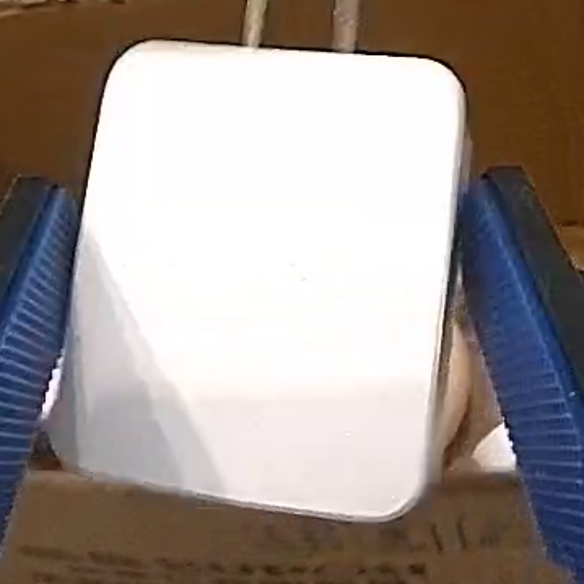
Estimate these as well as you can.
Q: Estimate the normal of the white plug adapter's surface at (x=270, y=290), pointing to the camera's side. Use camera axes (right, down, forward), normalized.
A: x=-0.11, y=0.03, z=-0.99
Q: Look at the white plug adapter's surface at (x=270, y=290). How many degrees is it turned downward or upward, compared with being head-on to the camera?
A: 1 deg downward
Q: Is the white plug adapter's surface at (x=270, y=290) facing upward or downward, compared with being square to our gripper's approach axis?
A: Upward
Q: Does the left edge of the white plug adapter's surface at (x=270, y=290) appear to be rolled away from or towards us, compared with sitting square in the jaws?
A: Away from us
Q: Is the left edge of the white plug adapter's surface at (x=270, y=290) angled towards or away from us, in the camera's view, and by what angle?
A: 8 deg away from us
